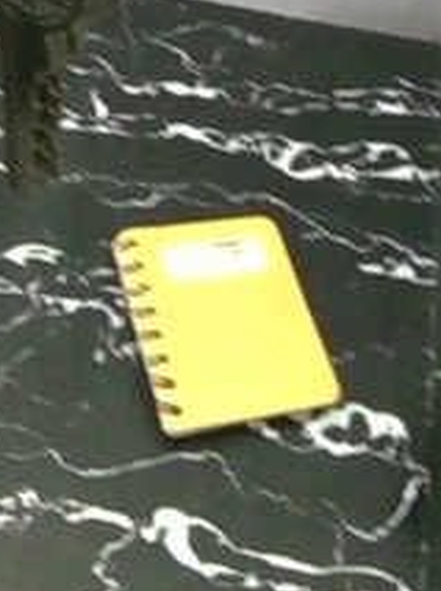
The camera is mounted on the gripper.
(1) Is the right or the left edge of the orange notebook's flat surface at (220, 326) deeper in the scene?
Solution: Right
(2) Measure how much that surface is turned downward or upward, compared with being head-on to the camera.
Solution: Up by 35°
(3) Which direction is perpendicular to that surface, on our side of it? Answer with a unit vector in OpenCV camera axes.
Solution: [0.14, -0.59, -0.79]
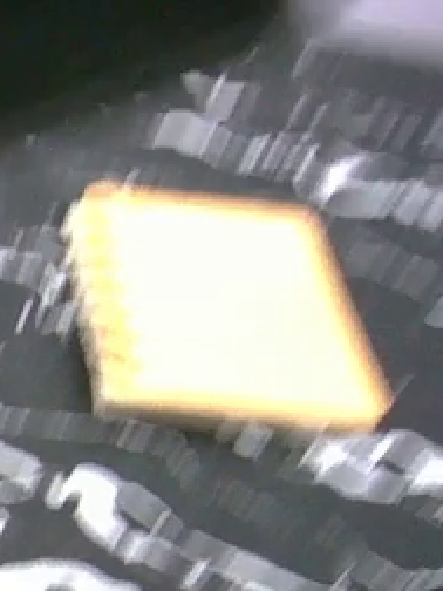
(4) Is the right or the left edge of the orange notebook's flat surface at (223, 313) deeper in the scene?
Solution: Right
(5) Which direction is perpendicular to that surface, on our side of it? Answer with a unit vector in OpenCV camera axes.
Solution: [0.40, -0.73, -0.55]
